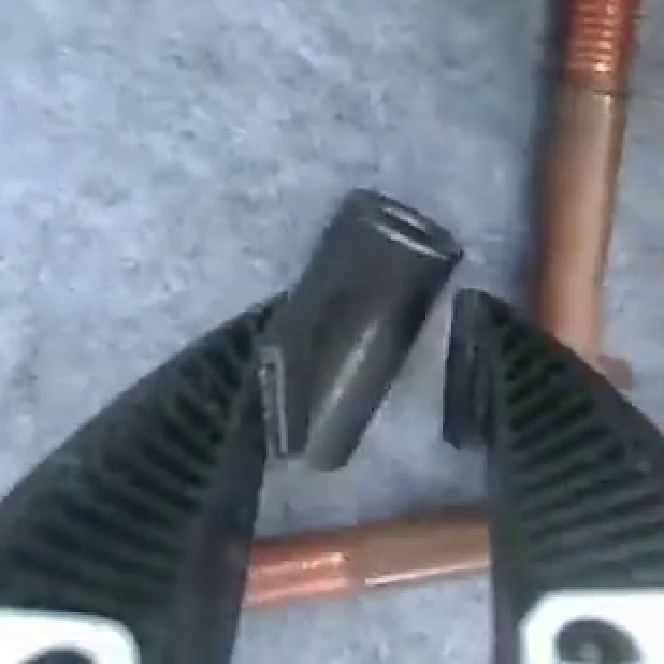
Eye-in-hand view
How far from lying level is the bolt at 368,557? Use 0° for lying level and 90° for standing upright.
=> 2 deg
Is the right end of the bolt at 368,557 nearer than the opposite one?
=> yep
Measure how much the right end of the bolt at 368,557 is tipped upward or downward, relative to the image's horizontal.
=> 10 deg upward
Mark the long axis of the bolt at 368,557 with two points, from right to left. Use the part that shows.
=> 489,537 and 244,578
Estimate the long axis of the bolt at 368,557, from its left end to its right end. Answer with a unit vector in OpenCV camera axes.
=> (0.96, -0.17, -0.22)
